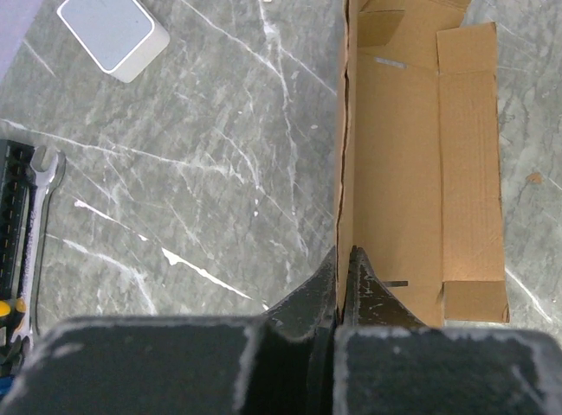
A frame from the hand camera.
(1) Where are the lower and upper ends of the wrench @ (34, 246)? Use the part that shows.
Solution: (19, 351) and (46, 147)
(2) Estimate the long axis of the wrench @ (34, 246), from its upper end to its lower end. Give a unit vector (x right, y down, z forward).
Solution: x=-0.06, y=0.99, z=-0.09
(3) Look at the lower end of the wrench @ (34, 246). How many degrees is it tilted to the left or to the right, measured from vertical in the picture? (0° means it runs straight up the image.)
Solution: 8° left.
